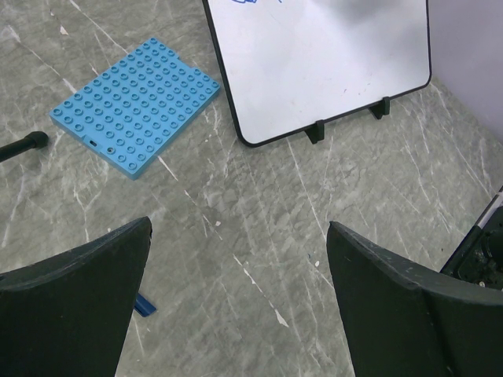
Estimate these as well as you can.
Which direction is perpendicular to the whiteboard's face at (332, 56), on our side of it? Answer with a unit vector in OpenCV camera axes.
(0.55, 0.17, -0.82)
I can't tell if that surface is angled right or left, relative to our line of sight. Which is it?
right
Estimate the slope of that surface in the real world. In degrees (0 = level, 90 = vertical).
36°
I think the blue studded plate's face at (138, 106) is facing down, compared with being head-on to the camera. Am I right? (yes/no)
no
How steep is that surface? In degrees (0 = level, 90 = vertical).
0°
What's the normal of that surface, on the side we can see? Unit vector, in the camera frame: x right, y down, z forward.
(0.27, -0.38, -0.88)
